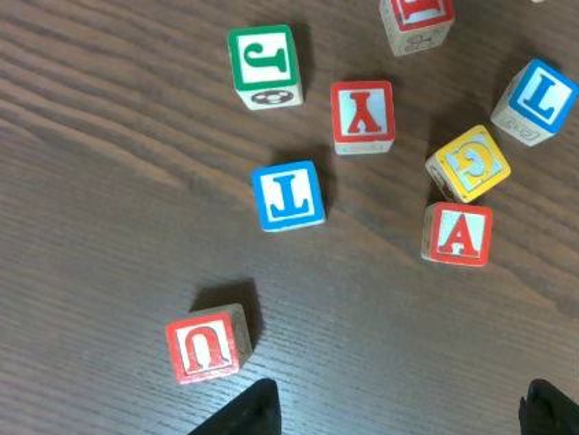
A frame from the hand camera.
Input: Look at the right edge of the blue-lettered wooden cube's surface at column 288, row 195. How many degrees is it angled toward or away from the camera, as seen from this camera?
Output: 7 degrees toward
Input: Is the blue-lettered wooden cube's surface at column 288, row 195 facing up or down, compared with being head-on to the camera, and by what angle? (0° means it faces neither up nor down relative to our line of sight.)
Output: 6 degrees up
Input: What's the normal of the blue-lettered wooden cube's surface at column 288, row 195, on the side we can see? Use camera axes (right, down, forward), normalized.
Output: (-0.12, -0.05, -0.99)
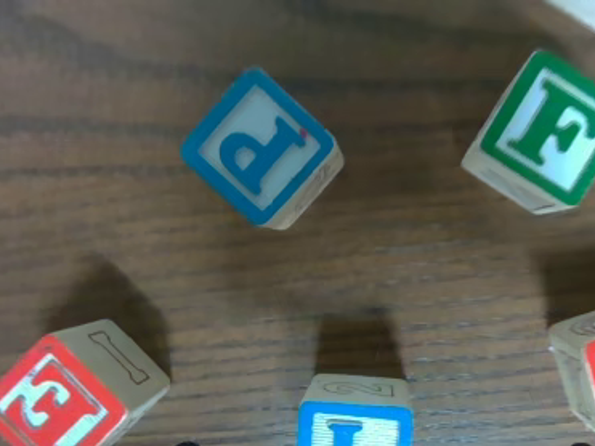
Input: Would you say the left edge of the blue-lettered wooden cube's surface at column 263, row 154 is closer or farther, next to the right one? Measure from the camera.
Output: Farther
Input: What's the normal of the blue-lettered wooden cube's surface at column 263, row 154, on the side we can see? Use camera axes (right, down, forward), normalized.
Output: (-0.16, -0.04, -0.99)
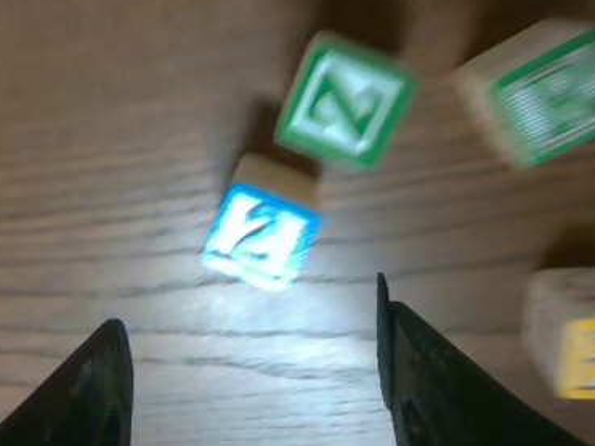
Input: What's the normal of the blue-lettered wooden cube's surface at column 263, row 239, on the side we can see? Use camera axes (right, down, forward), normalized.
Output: (-0.02, 0.43, -0.90)
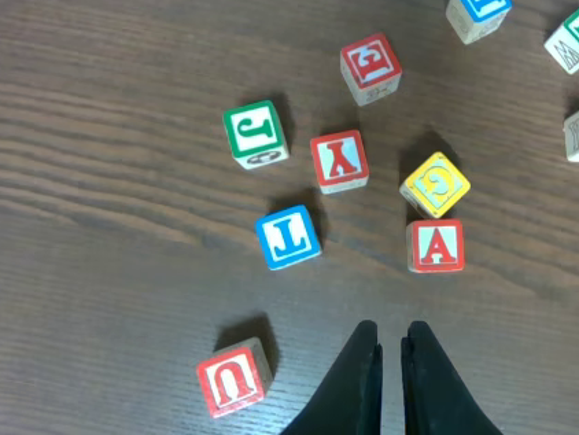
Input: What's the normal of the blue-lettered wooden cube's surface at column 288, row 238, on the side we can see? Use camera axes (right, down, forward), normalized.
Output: (-0.11, -0.09, -0.99)
